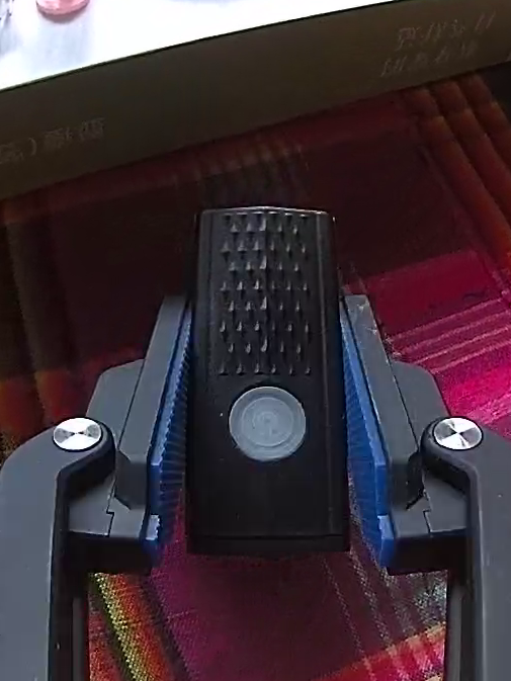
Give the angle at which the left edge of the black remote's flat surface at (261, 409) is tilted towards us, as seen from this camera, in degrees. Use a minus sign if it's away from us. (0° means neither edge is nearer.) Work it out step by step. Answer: Normal (right, down, forward): [0.01, -0.24, -0.97]
Result: 1
